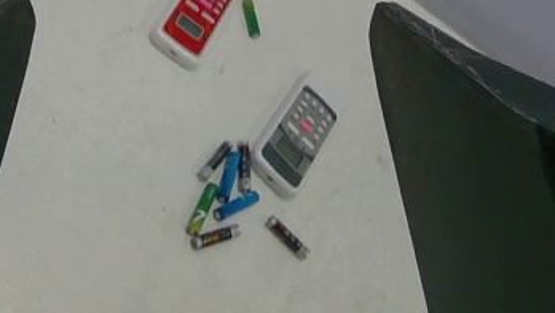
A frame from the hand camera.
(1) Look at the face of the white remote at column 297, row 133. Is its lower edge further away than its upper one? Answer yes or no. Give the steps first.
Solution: Normal (right, down, forward): x=0.56, y=-0.33, z=-0.76
Result: no
